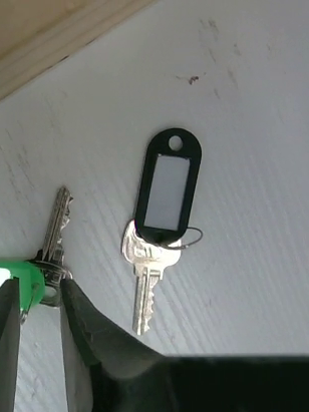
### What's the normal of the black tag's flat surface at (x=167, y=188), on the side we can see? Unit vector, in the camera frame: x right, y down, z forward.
[0.22, 0.07, -0.97]

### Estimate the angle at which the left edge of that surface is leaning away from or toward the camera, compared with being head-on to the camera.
14 degrees toward.

